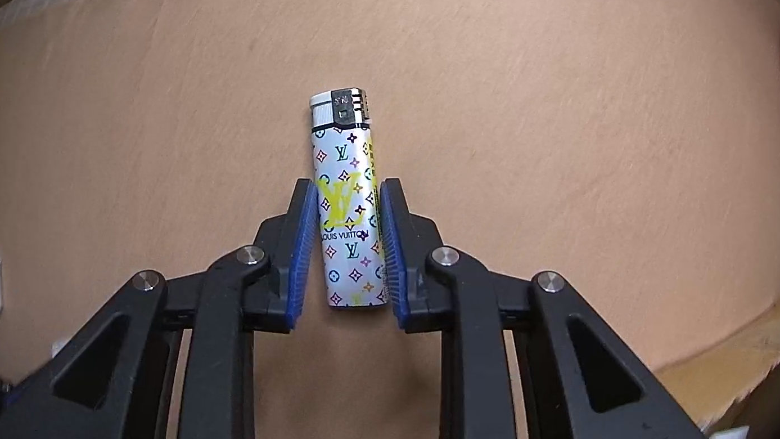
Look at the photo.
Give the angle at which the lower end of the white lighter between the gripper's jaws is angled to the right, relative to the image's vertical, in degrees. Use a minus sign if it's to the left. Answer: 6
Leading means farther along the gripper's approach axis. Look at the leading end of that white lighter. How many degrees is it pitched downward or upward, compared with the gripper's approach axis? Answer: up by 55°
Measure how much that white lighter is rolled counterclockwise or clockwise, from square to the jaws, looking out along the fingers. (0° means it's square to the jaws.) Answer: CCW by 8°
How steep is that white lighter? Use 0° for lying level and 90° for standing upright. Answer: 1°
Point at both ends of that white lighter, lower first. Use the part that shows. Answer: (360,307) and (335,89)
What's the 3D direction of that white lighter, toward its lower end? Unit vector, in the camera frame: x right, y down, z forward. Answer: (0.13, 0.99, 0.00)
